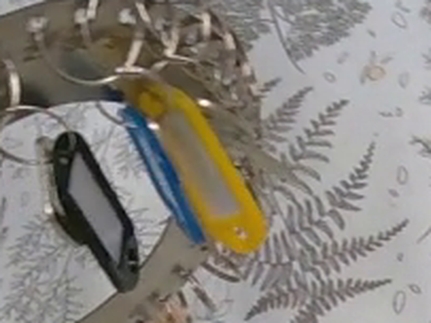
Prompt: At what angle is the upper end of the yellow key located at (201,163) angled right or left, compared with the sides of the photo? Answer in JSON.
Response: {"direction": "left", "degrees": 28}

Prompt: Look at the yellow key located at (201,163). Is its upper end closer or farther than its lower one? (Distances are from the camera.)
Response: closer

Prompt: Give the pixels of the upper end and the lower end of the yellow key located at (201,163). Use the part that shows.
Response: (150,69) and (249,253)

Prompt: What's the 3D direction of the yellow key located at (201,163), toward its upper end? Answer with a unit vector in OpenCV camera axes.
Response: [-0.46, -0.86, -0.22]

